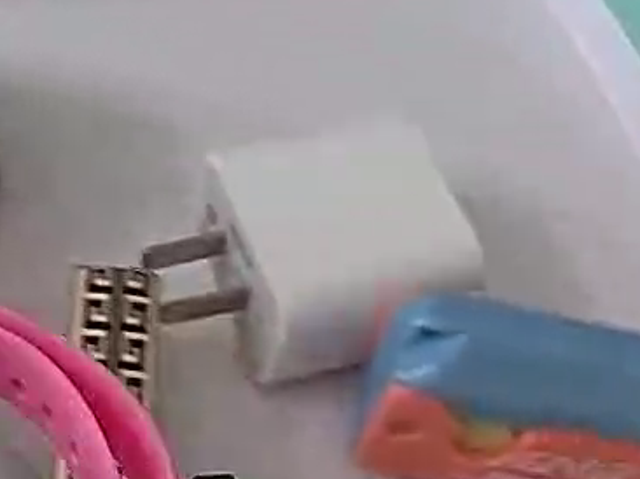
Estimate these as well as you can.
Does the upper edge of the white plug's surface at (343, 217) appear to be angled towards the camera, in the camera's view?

no

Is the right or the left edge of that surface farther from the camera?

right

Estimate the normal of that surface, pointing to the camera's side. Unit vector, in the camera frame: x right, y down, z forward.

x=0.18, y=-0.60, z=-0.78

